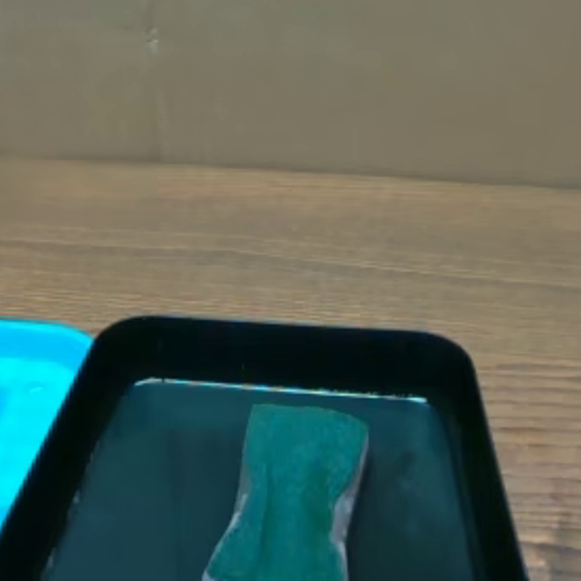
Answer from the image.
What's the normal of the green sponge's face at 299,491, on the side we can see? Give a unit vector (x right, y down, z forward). x=0.01, y=-0.82, z=-0.57
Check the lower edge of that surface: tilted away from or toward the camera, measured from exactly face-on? toward
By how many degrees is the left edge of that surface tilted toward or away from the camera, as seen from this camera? toward by 1 degree
